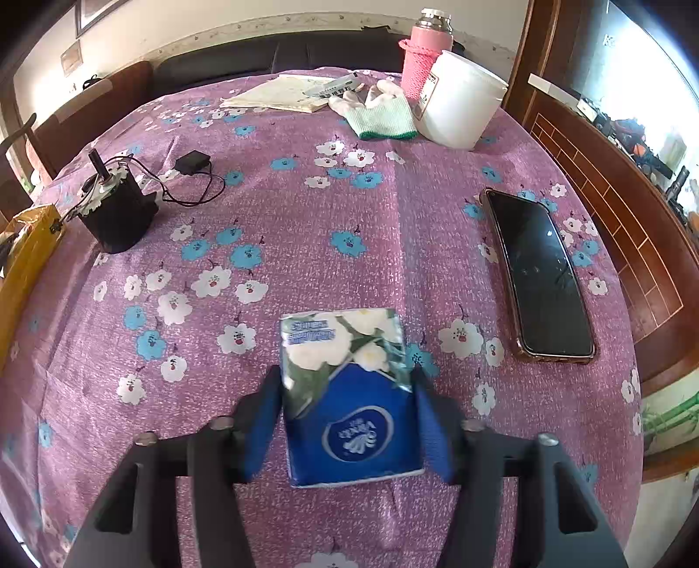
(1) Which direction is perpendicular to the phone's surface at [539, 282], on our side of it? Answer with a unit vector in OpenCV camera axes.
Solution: (0.01, -0.55, -0.84)
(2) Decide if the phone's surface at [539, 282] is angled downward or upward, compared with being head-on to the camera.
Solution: Up
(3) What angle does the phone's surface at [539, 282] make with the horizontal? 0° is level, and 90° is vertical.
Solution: 3 deg
